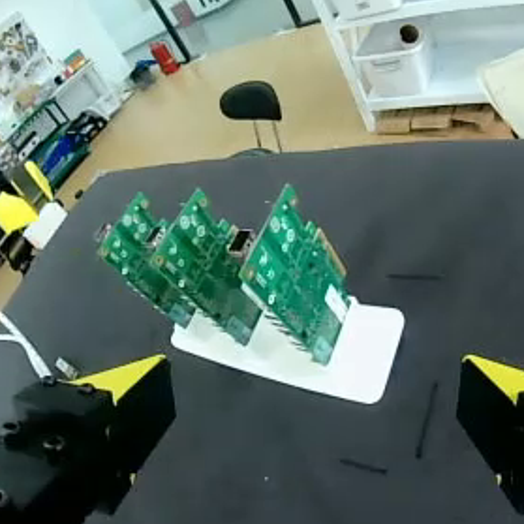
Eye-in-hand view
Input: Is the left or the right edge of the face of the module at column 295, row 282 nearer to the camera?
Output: The left edge.
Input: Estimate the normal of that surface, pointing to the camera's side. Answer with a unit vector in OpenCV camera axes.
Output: x=0.77, y=0.11, z=-0.63
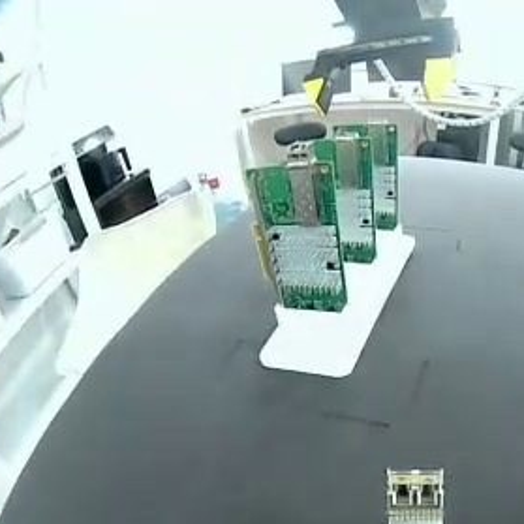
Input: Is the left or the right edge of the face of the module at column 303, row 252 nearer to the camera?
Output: The right edge.
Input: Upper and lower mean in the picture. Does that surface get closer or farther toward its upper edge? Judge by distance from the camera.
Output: Closer.
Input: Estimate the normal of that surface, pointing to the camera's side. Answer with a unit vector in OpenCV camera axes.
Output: x=-0.42, y=0.47, z=-0.77
